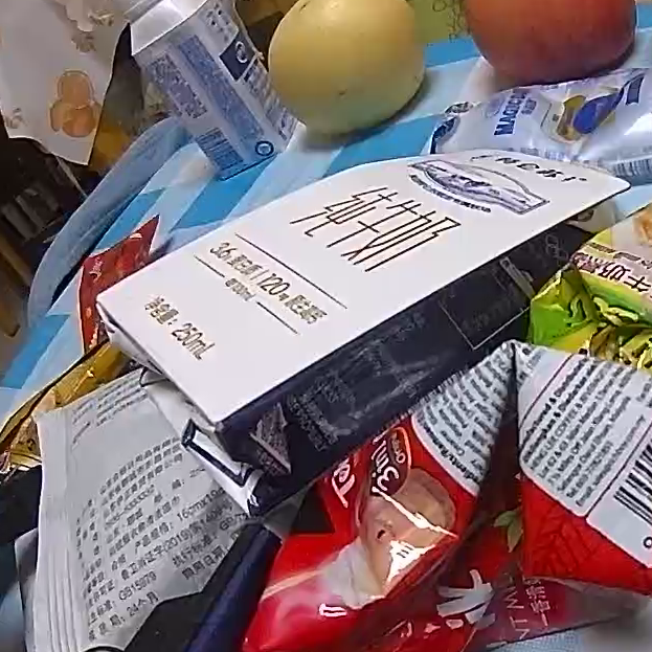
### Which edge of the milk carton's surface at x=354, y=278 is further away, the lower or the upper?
the upper edge

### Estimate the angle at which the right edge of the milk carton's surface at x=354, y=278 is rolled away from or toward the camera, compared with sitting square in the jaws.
away from the camera by 6 degrees

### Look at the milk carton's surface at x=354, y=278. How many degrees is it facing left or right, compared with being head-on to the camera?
left by 2 degrees

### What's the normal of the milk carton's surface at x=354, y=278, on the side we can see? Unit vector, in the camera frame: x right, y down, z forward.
x=-0.06, y=-0.77, z=-0.64

